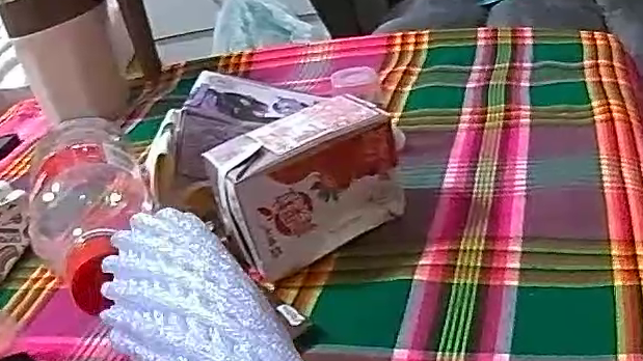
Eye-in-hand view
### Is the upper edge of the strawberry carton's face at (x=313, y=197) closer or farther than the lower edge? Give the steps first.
Normal (right, down, forward): x=0.49, y=0.31, z=-0.82
Result: closer

